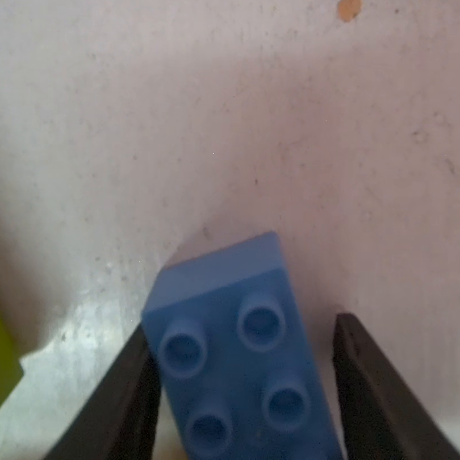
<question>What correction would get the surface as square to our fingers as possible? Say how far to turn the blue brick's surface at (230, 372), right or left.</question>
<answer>Turn it 1 degree right.</answer>
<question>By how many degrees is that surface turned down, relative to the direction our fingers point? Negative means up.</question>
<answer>-24</answer>
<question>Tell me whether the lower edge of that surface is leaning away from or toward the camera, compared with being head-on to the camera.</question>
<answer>Away.</answer>
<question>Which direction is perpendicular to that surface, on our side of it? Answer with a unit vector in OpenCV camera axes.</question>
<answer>[-0.04, 0.32, -0.95]</answer>
